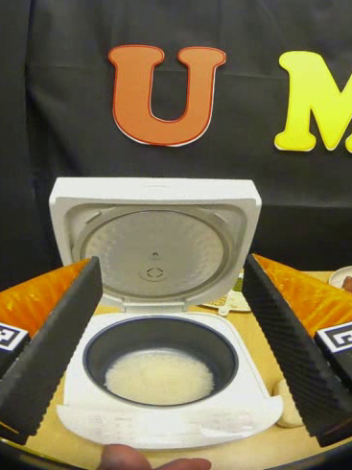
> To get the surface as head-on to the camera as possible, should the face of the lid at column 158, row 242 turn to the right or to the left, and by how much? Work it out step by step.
Normal (right, down, forward): [0.07, 0.70, -0.71]
Result: turn it 2 degrees left
